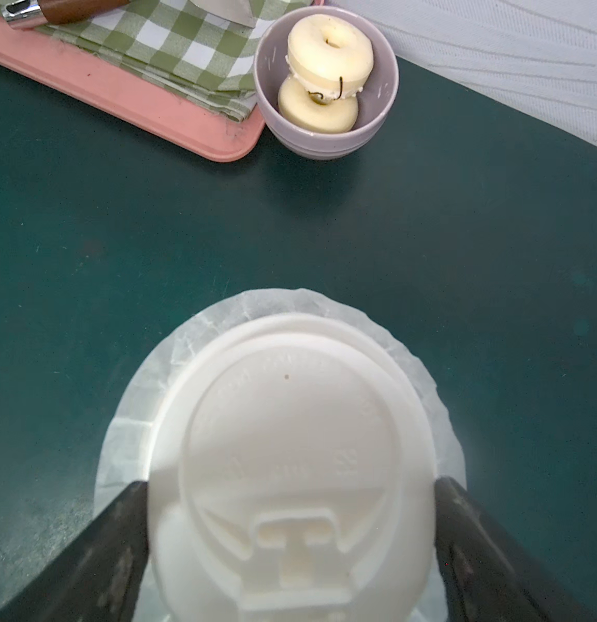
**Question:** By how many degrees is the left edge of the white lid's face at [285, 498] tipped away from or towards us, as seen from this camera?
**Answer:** 8° towards

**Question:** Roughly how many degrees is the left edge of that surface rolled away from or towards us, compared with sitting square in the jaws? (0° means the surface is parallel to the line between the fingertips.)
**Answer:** 7° towards

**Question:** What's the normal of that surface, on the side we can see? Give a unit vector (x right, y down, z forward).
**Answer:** [0.17, -0.48, -0.86]

